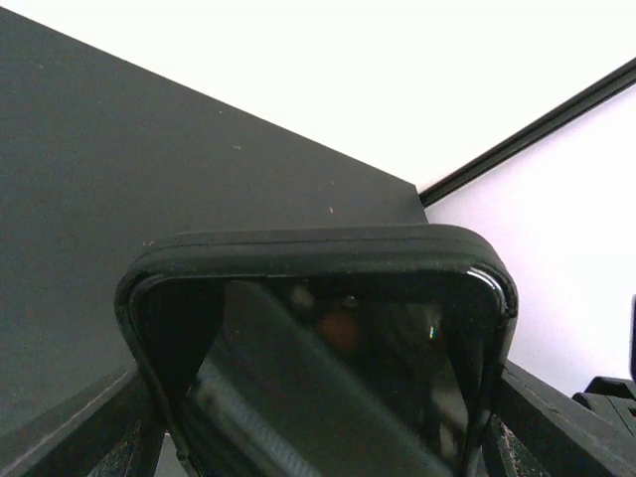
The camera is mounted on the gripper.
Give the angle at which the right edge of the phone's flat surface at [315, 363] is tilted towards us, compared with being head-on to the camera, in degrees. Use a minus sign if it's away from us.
4
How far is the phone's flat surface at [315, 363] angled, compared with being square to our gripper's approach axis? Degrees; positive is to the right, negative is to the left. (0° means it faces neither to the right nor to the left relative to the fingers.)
-1
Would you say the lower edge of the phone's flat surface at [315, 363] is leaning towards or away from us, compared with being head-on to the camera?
away
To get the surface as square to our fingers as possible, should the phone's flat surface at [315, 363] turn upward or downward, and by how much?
turn it up by 1 deg
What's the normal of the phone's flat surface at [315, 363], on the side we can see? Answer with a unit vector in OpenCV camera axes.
(-0.04, 0.44, -0.90)
